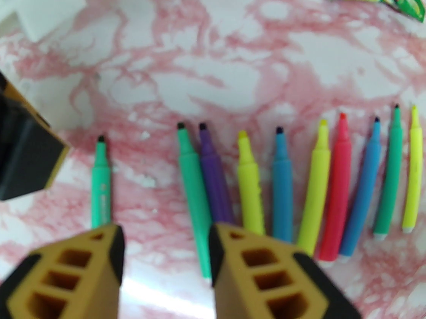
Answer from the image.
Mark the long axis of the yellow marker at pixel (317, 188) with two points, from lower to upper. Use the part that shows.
(303, 255) and (323, 119)

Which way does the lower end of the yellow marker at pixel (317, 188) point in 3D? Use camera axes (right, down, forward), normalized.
(-0.19, 0.97, -0.15)

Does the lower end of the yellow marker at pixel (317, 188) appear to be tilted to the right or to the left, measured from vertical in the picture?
left

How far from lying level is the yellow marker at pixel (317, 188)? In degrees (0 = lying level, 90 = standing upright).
2°

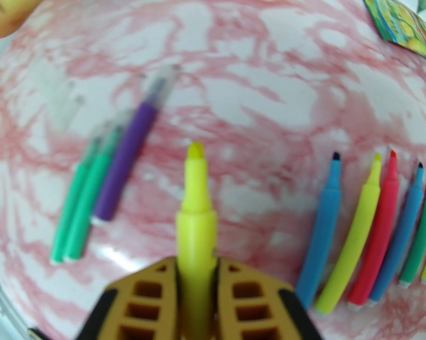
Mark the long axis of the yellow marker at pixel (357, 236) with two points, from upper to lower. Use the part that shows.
(377, 154) and (320, 313)

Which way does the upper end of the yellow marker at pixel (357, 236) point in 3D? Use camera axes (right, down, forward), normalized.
(0.39, -0.91, 0.12)

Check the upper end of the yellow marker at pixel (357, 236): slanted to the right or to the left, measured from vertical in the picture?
right

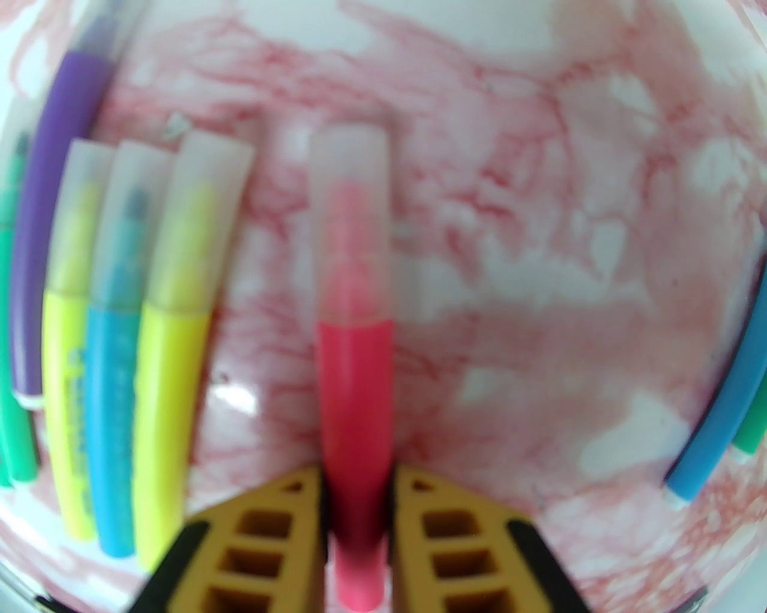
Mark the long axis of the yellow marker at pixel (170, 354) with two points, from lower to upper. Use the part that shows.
(160, 571) and (222, 136)

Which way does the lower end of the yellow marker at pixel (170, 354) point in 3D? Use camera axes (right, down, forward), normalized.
(-0.29, 0.95, 0.15)

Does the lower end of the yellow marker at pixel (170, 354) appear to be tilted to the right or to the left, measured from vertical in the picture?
left

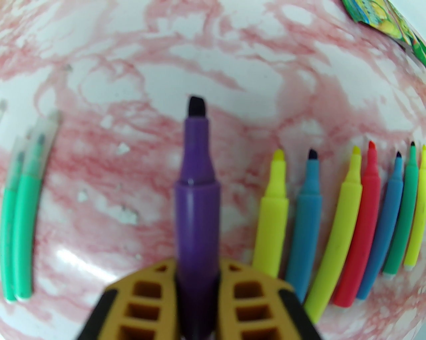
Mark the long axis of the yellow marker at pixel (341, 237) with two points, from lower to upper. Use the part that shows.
(307, 321) and (357, 146)

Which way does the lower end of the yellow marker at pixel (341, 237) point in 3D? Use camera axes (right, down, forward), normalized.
(-0.27, 0.95, -0.13)

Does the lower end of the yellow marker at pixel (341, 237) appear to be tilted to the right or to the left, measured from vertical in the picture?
left

